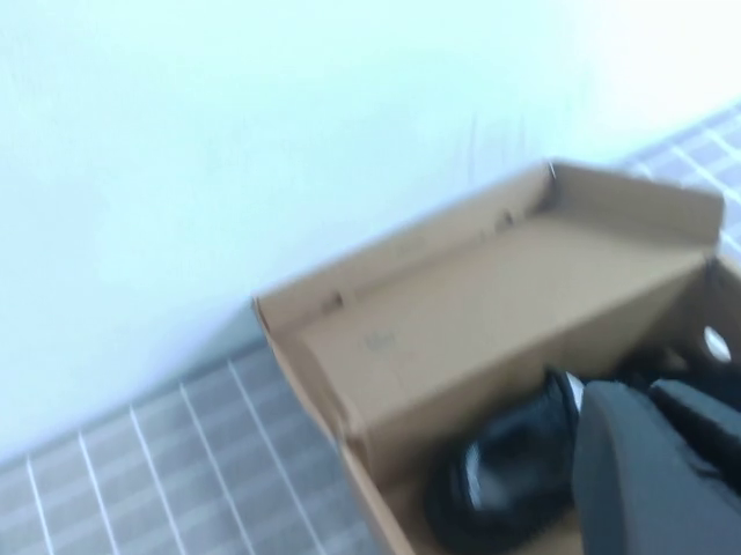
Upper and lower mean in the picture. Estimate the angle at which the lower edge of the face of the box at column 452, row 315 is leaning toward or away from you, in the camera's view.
Toward by 60 degrees

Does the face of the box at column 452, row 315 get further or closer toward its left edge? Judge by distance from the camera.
Further

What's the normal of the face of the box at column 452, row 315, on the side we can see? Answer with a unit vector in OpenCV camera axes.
[-0.33, -0.85, -0.40]

